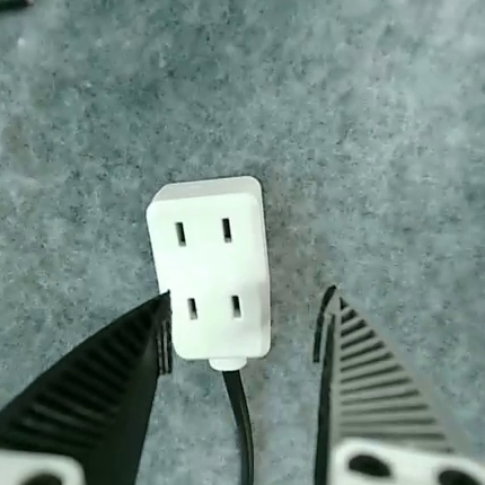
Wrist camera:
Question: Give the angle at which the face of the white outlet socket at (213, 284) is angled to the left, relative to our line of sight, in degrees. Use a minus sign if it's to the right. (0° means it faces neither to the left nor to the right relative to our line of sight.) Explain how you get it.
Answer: Normal (right, down, forward): [-0.08, 0.35, -0.93]
Result: 9

